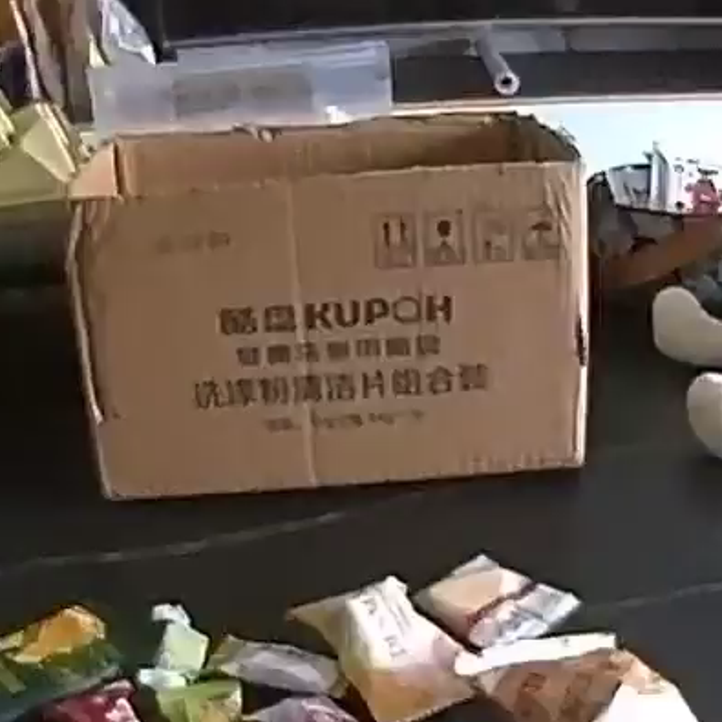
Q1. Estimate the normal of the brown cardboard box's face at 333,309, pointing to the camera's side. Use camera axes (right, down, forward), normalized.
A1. x=0.04, y=0.39, z=-0.92

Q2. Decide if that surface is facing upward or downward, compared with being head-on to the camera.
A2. down

